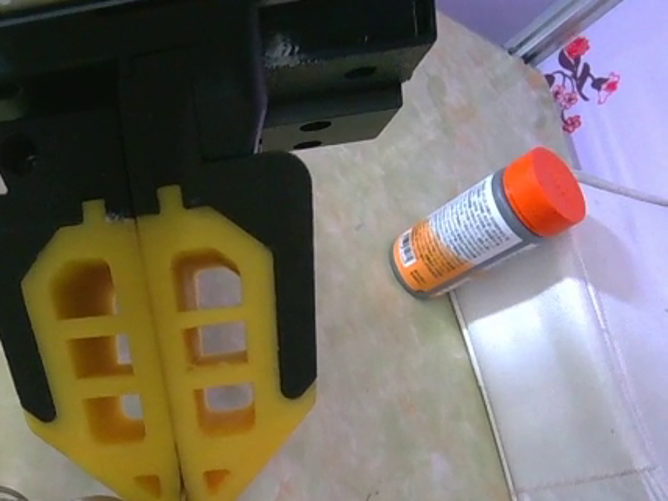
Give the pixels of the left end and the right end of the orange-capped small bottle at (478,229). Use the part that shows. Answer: (395,275) and (574,176)
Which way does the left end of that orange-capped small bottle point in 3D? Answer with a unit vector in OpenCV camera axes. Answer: (-0.68, 0.45, 0.58)
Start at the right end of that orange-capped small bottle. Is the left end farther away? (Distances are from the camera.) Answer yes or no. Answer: yes
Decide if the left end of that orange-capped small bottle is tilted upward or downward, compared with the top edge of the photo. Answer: down
